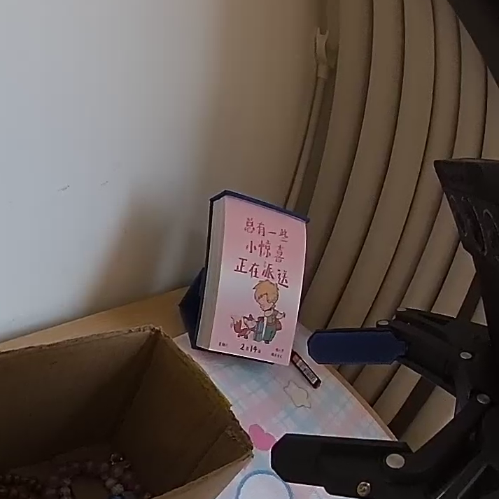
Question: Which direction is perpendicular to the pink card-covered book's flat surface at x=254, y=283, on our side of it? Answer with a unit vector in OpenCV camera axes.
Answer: (0.47, -0.02, -0.88)

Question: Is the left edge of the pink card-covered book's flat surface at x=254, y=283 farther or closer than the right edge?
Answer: closer

